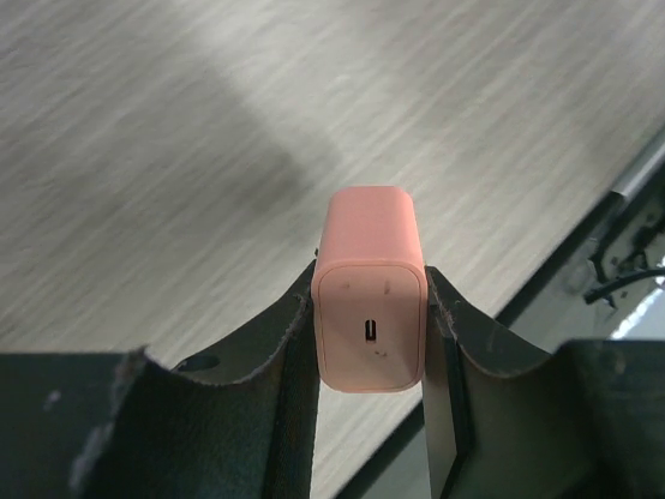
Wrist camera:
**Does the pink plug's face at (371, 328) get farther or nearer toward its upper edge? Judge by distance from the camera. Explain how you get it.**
Normal (right, down, forward): (-0.10, 0.44, -0.89)
Result: nearer

